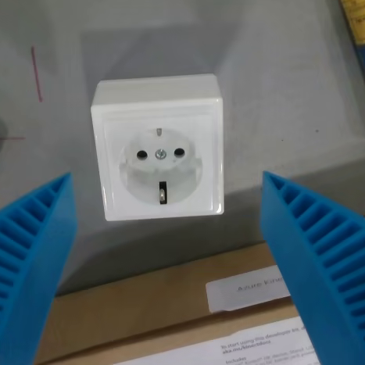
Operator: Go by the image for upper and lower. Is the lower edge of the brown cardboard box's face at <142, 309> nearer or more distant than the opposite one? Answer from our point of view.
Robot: Nearer.
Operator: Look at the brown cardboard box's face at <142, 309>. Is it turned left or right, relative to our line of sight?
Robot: Left.
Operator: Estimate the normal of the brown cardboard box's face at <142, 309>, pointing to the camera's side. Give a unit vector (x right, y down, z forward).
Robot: x=-0.29, y=-0.88, z=-0.37
